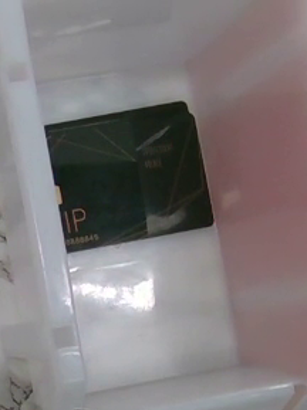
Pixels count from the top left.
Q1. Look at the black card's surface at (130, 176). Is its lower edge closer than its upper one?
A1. Yes

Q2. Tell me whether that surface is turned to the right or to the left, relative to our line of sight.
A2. Right

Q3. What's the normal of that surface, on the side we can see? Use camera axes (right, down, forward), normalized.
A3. [0.41, -0.21, -0.89]

